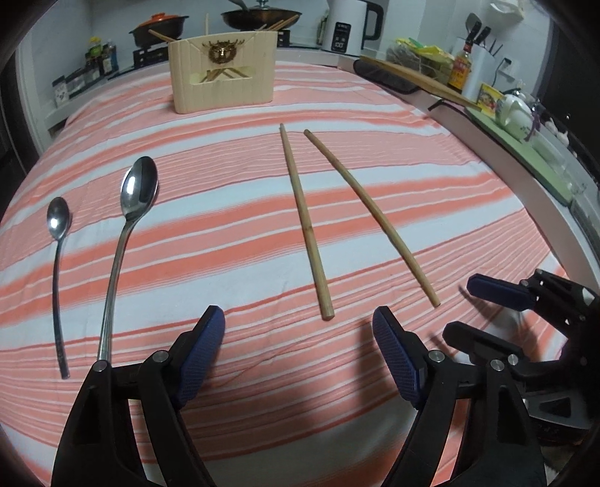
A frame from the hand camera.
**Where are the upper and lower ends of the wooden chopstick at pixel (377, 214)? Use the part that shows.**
(305, 129) and (438, 305)

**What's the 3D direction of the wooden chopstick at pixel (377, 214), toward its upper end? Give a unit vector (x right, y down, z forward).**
[-0.37, -0.76, 0.53]

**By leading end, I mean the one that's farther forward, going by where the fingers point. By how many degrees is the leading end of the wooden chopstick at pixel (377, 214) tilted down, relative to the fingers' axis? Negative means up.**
-41

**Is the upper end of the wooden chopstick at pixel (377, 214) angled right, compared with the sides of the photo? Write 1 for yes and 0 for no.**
0

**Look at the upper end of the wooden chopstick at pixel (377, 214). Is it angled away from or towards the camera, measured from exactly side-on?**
away from the camera

